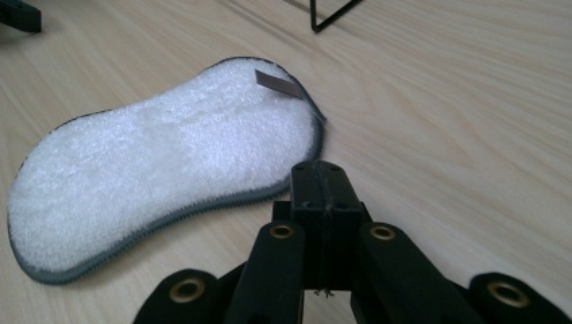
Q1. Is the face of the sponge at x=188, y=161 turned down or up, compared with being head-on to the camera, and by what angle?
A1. 31° up

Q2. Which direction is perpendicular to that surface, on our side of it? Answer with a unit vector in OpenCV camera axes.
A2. x=-0.03, y=-0.49, z=-0.87

